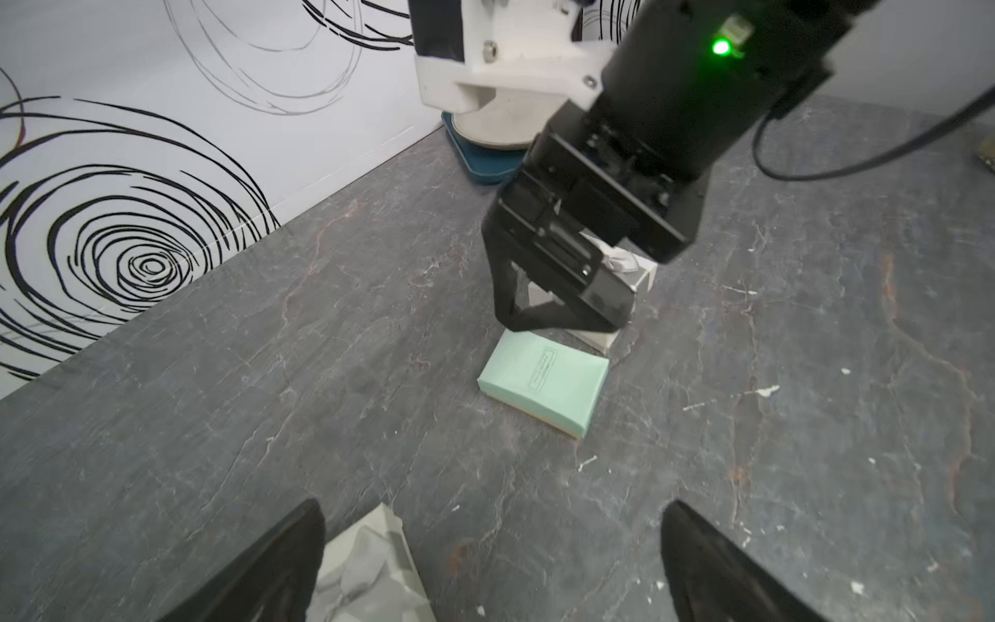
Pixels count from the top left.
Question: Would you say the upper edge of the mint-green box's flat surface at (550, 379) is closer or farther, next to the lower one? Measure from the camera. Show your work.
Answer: Normal (right, down, forward): [-0.16, -0.60, -0.79]
Result: Farther.

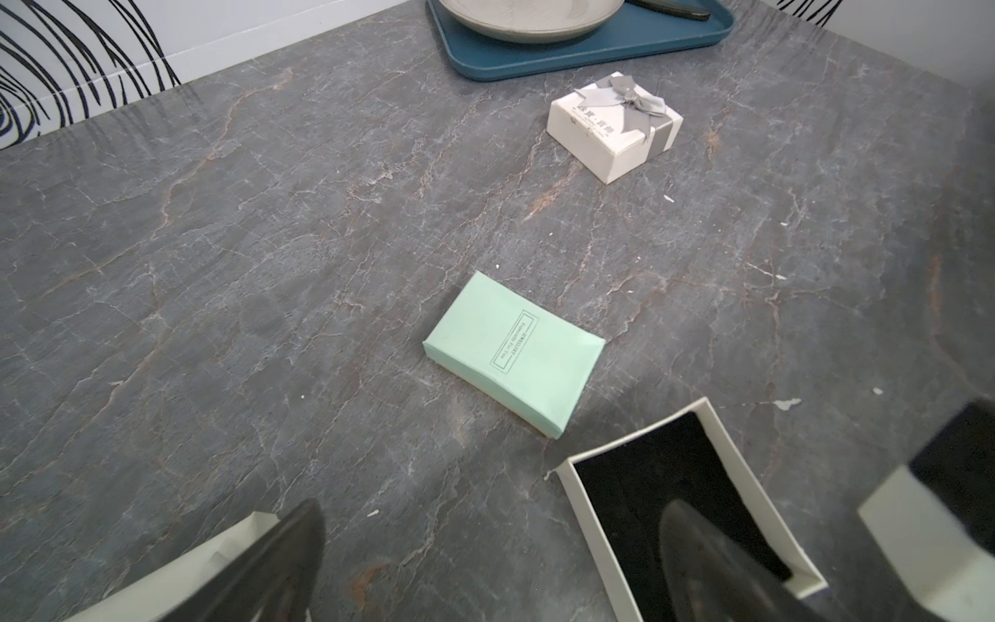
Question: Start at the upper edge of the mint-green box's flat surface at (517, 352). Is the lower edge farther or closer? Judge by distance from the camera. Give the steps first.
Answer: Normal (right, down, forward): [0.01, -0.48, -0.88]
Result: Closer.

